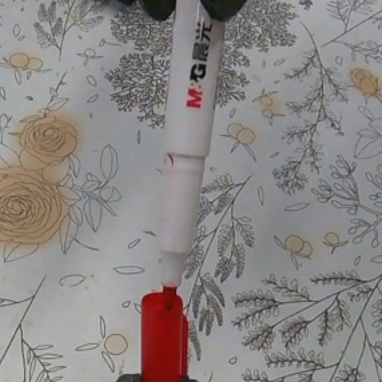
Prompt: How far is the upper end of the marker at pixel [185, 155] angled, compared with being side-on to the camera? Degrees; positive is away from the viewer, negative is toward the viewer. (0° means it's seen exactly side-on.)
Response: -8

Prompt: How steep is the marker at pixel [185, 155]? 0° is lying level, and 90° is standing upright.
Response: 49 degrees

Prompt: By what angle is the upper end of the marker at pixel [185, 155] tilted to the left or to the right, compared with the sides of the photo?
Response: to the right by 6 degrees

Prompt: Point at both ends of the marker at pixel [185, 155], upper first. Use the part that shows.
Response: [200, 0] and [172, 288]

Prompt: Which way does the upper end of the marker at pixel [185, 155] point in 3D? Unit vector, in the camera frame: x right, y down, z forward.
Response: (0.10, -0.98, -0.19)

